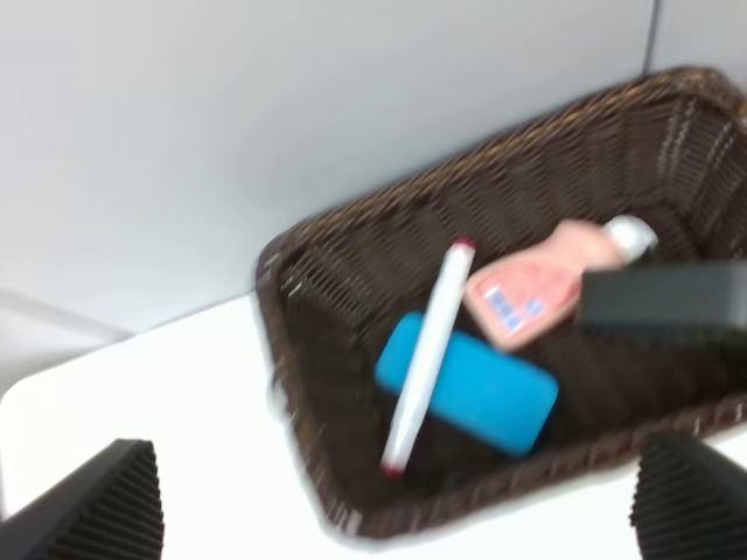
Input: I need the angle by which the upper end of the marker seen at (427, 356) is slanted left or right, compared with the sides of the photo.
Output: 17 deg right
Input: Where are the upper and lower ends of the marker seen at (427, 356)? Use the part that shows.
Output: (463, 242) and (390, 473)
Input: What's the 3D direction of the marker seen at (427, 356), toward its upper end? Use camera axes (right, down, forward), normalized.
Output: [0.30, -0.95, 0.03]
